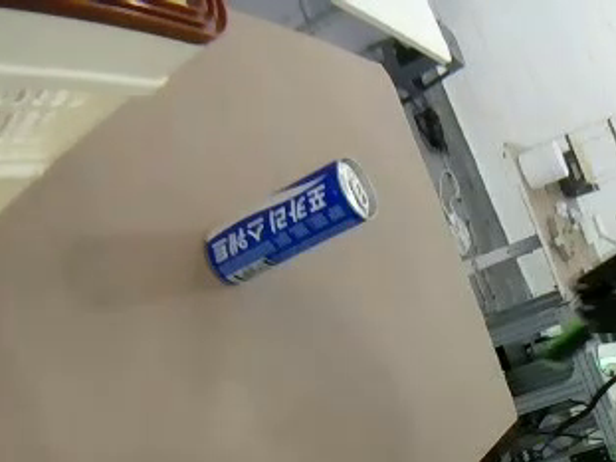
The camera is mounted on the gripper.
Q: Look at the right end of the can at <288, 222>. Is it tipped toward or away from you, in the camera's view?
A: toward me
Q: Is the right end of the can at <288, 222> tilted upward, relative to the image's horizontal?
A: yep
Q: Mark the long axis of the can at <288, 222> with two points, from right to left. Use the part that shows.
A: <367, 181> and <210, 266>
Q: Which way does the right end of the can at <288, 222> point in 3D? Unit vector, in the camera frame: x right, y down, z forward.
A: x=0.80, y=-0.41, z=-0.44
